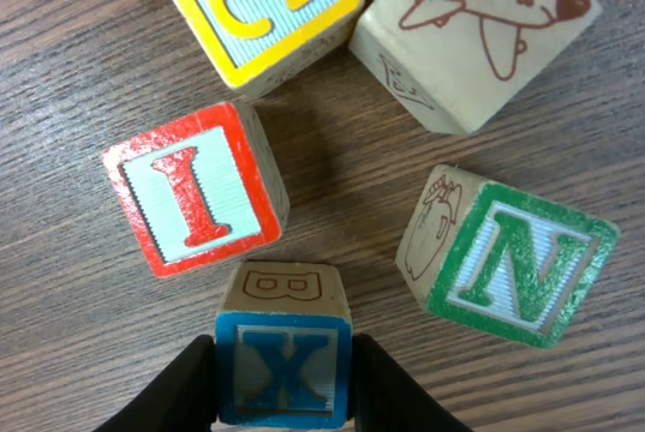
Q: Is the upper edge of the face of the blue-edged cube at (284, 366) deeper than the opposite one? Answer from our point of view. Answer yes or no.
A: No
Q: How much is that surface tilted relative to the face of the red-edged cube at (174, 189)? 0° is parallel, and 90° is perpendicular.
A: 7 degrees
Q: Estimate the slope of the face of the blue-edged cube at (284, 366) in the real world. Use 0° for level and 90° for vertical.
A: 5 degrees
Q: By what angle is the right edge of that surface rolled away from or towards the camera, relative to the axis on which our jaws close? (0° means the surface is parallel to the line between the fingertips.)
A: Towards the camera by 2 degrees
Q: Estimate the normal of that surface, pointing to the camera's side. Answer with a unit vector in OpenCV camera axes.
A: (0.06, 0.16, -0.99)
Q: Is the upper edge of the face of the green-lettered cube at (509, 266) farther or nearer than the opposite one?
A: Nearer
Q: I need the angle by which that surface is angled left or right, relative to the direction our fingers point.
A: Left by 5 degrees
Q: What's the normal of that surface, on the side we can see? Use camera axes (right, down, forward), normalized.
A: (0.01, 0.25, -0.97)
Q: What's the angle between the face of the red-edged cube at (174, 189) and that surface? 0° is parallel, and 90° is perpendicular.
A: 2 degrees
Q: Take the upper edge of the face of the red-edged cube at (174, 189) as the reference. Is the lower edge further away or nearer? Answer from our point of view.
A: Further away
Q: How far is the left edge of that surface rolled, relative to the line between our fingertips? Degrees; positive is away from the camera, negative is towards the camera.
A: 4
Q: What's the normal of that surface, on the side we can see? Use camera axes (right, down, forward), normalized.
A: (0.02, 0.27, -0.96)
